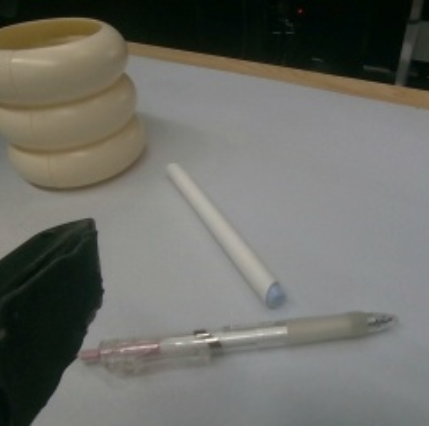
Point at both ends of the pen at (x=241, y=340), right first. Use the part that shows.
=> (x=395, y=317) and (x=78, y=363)
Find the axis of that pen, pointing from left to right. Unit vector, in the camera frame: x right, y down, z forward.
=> [0.99, -0.13, -0.03]
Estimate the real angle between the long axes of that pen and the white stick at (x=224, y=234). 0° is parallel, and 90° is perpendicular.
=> 66°
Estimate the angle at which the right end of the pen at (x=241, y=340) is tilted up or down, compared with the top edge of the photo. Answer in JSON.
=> {"direction": "up", "degrees": 8}
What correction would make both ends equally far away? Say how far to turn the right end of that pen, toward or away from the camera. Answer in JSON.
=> {"turn": "none", "degrees": 0}
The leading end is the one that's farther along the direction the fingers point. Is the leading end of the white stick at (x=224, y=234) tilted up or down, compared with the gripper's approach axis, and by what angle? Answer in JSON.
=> {"direction": "up", "degrees": 20}
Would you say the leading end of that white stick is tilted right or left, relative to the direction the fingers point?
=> left
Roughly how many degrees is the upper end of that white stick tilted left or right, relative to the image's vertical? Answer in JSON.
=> {"direction": "left", "degrees": 39}
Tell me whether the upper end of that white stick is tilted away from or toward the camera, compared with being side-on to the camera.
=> away
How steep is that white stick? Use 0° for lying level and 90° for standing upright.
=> 0°
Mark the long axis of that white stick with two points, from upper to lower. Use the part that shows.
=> (x=168, y=165) and (x=281, y=303)
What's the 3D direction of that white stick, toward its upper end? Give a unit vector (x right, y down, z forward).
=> [-0.45, -0.53, 0.72]
